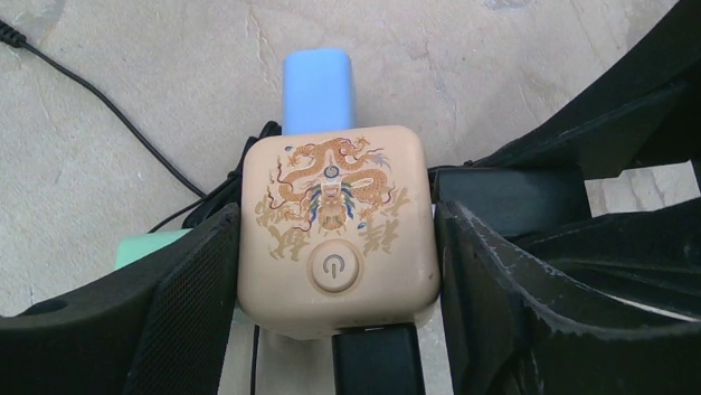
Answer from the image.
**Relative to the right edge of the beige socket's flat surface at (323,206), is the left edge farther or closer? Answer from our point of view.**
farther

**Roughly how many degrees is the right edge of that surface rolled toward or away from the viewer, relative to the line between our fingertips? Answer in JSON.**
{"direction": "toward", "degrees": 3}

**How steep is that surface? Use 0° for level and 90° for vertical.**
23°

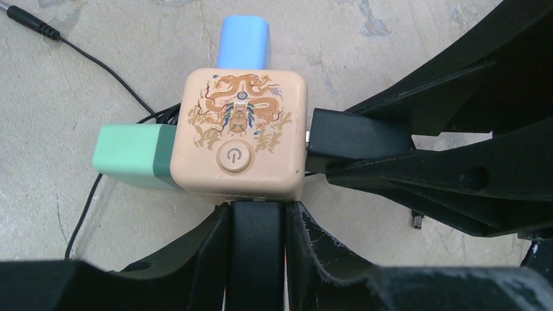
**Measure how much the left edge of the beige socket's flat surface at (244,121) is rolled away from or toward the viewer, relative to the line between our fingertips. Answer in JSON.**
{"direction": "away", "degrees": 3}

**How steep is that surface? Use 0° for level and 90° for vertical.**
21°

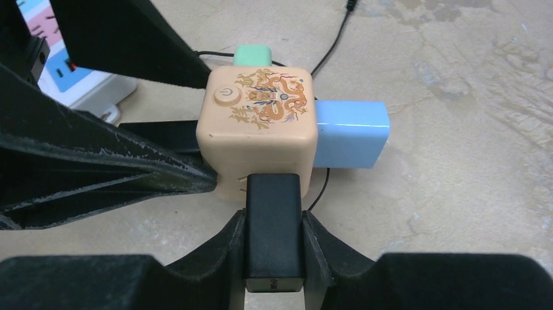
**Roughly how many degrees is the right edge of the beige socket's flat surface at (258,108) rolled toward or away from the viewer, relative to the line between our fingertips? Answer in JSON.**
{"direction": "away", "degrees": 1}

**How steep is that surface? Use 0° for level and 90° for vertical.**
25°

